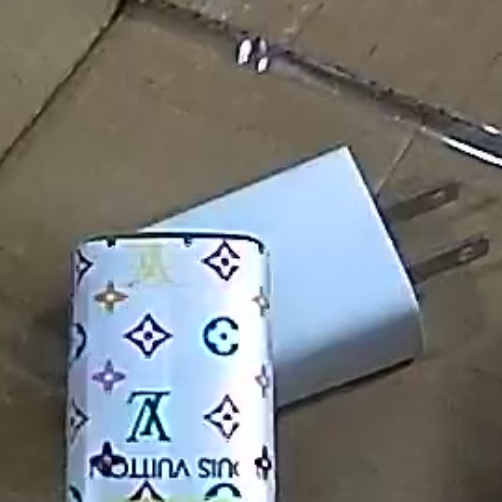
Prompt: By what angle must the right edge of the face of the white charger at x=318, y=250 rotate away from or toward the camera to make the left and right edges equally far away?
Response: Turn it away from the camera by 9°

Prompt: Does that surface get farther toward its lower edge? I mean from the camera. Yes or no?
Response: No

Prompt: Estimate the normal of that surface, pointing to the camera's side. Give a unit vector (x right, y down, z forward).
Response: x=-0.19, y=-0.48, z=-0.86

